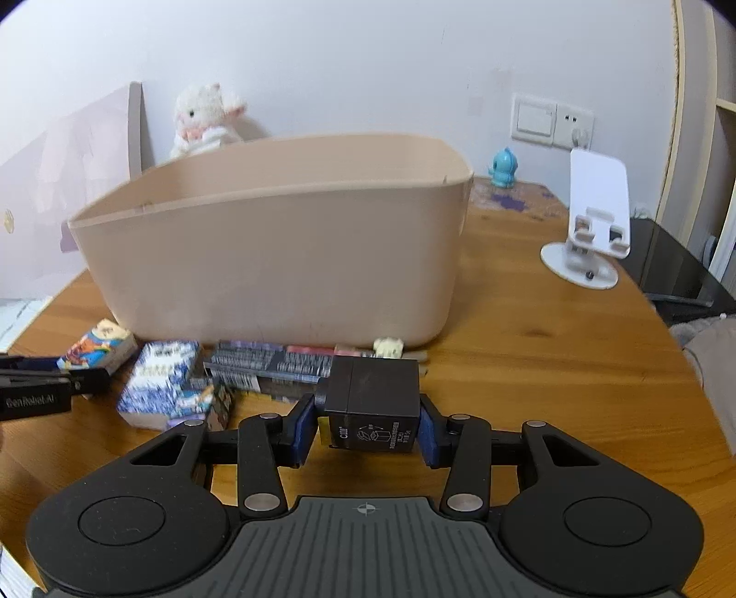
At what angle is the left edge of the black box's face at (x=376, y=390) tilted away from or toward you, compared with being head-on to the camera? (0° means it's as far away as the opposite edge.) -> 2° toward me.
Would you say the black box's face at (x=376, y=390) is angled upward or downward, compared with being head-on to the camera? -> Upward.
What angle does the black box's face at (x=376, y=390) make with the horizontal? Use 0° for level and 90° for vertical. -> 2°.
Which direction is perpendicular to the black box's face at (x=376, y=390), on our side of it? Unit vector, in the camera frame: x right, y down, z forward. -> (0.00, -0.81, -0.58)
